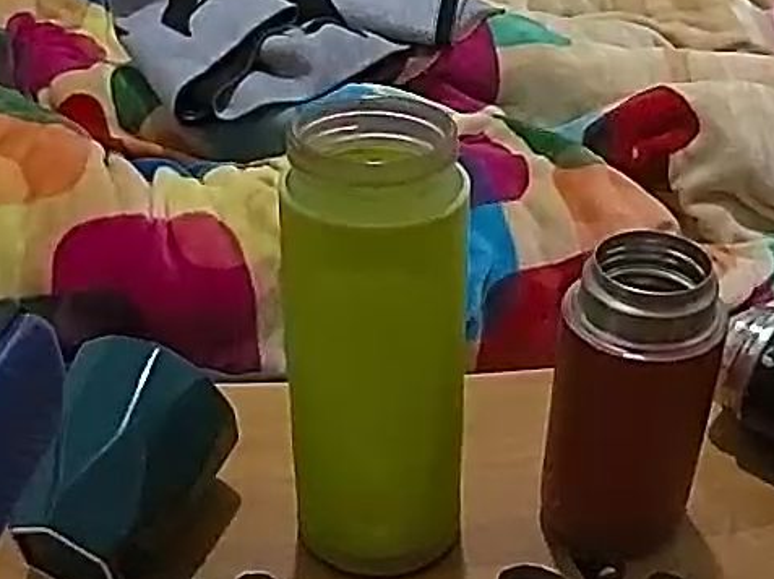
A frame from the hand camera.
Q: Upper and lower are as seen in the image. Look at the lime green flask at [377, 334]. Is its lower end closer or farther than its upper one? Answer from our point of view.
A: farther
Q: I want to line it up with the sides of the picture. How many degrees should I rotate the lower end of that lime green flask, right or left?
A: 0 degrees
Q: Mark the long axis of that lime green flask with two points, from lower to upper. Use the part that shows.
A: [377, 575] and [380, 91]
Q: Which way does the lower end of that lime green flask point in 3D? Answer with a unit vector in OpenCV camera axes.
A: x=-0.02, y=0.86, z=0.51
